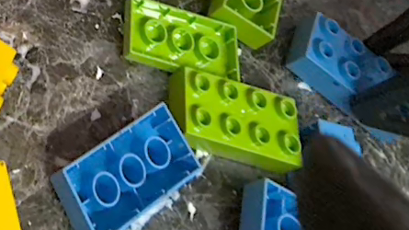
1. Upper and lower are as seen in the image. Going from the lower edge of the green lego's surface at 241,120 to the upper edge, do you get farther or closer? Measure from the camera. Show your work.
Normal (right, down, forward): x=0.51, y=-0.29, z=-0.81
Result: farther
